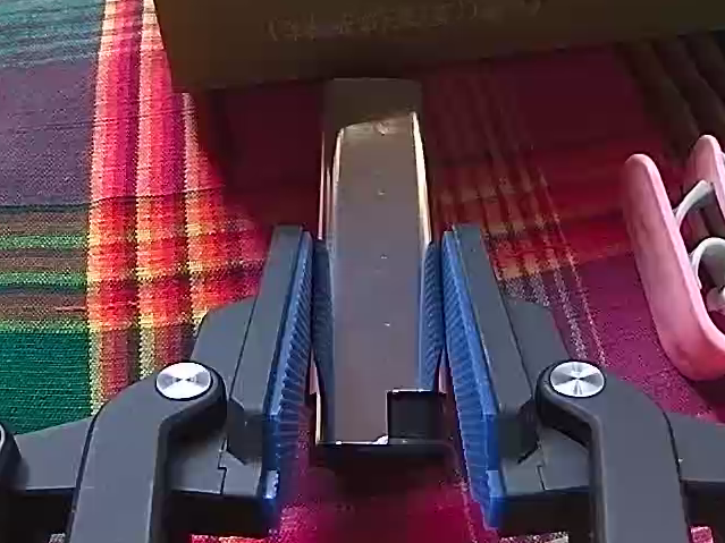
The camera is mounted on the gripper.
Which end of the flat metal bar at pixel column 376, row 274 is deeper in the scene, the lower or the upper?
Upper.
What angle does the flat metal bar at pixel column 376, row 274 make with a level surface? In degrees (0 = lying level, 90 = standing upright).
1 degree.
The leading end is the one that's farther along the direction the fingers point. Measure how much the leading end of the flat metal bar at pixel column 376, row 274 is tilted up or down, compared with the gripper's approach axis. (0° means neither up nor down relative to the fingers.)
37 degrees up.
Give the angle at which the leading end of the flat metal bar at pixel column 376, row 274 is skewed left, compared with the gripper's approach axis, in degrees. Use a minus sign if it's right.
0
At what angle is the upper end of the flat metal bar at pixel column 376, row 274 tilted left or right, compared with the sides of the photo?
1 degree left.
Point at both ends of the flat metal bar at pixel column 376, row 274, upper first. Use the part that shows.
column 373, row 79 and column 379, row 466
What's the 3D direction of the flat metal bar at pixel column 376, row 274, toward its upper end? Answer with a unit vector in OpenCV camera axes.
(0.00, -0.93, 0.36)
